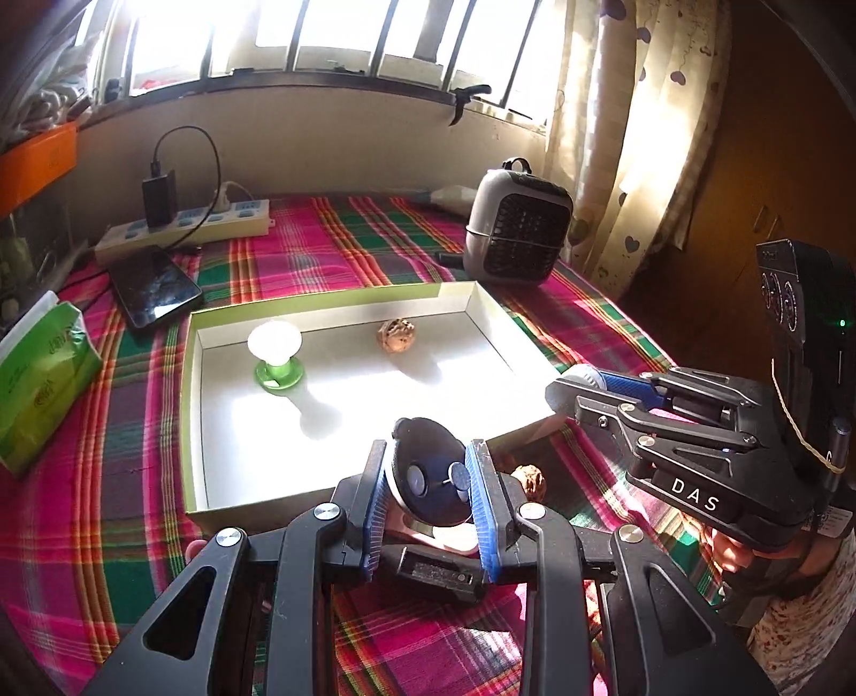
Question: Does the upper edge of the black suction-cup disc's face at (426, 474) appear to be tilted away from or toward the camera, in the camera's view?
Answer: Away.

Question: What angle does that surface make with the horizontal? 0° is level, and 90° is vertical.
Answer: 26 degrees.

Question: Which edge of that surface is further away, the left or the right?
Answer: Right.

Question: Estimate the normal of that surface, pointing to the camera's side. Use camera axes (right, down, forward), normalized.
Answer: [0.62, -0.50, -0.60]

